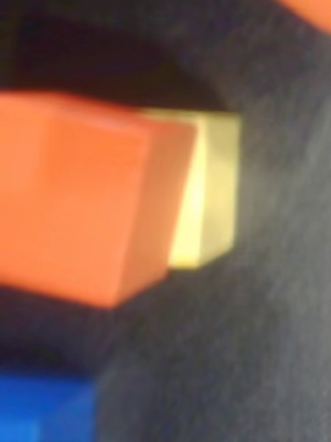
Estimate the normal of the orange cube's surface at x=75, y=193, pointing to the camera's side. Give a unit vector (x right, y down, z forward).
x=-0.30, y=0.04, z=-0.95
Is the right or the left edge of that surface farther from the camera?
the left edge
